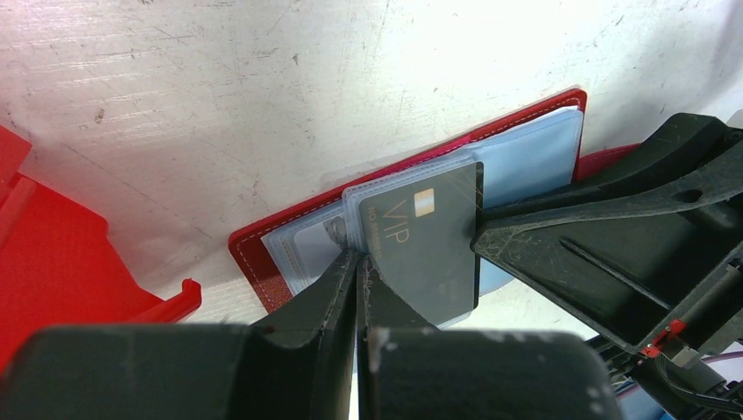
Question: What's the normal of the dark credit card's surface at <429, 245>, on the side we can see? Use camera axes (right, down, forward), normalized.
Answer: (0.37, 0.46, -0.81)

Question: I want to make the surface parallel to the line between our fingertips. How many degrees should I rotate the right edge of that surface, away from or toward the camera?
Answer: Turn it 22 degrees toward the camera.

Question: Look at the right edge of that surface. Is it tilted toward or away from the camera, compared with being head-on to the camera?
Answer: Away.

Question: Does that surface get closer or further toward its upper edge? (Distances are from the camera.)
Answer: Closer.

